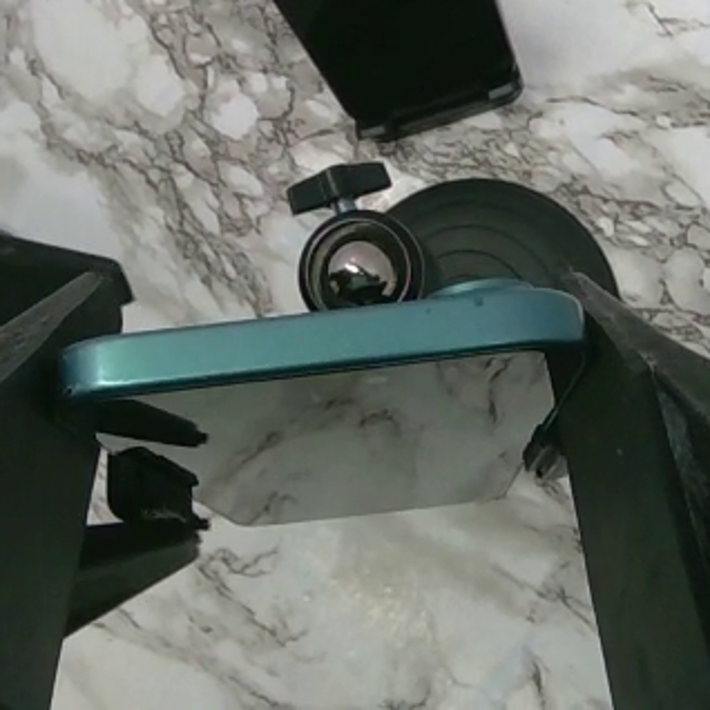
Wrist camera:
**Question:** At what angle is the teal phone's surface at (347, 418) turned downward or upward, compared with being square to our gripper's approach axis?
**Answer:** downward by 11°

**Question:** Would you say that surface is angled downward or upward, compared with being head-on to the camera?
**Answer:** downward

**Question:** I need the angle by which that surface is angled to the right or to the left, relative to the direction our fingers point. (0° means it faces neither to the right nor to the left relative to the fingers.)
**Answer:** to the right by 5°

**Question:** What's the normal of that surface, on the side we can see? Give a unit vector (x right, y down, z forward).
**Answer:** x=0.09, y=0.95, z=-0.31

